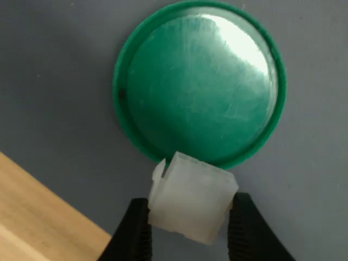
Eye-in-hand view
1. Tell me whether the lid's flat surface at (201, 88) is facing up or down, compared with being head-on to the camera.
down
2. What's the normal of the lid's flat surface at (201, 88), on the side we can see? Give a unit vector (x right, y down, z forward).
(-0.06, 0.30, -0.95)
